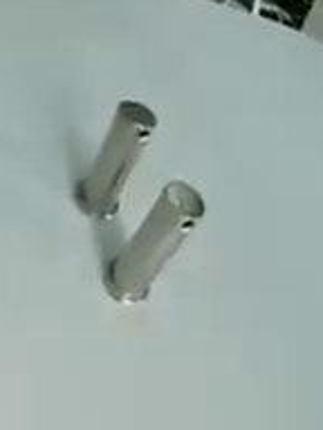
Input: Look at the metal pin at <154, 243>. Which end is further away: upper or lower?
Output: Lower.
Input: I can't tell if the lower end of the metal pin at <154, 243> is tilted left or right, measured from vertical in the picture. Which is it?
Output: Left.
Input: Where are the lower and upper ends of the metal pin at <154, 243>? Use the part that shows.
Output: <115, 297> and <191, 188>
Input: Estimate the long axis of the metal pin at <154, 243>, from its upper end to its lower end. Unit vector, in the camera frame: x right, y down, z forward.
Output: (-0.45, 0.64, 0.62)
